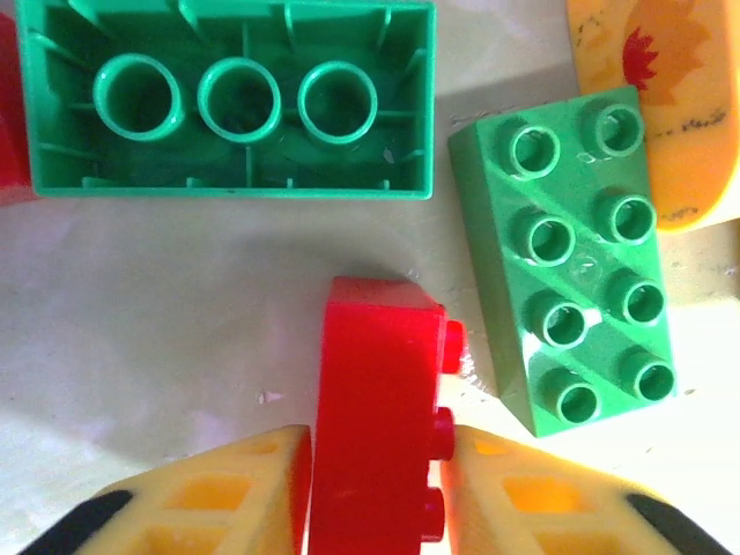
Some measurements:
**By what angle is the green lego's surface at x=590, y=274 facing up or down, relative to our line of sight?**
8° down

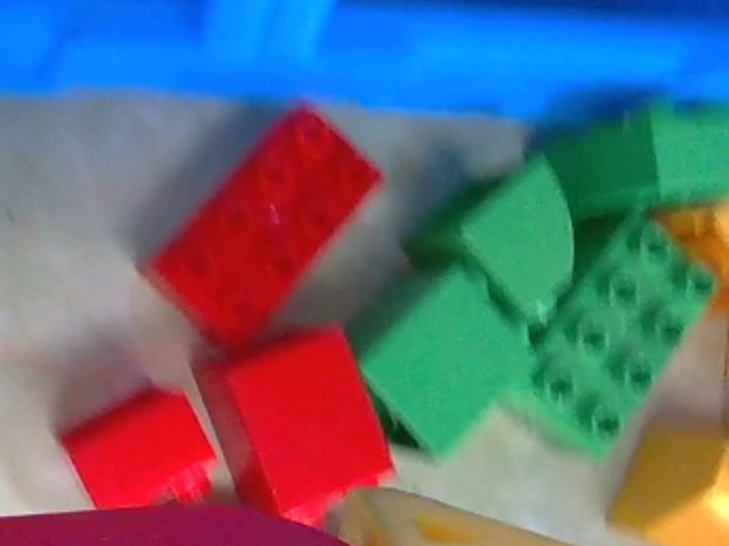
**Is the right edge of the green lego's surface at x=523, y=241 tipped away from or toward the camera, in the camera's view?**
away

